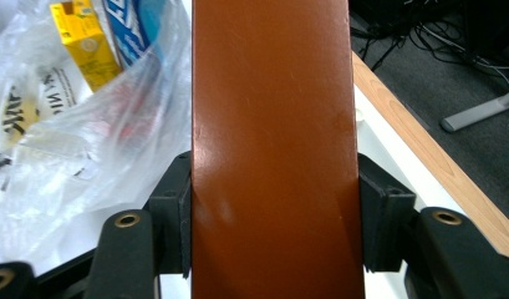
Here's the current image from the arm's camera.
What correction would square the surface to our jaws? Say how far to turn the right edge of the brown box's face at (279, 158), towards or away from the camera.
turn it 1° towards the camera
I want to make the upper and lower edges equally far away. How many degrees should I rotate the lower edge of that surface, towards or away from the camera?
turn it 3° away from the camera
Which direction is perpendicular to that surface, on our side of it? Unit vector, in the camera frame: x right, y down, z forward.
[0.06, -0.09, -0.99]
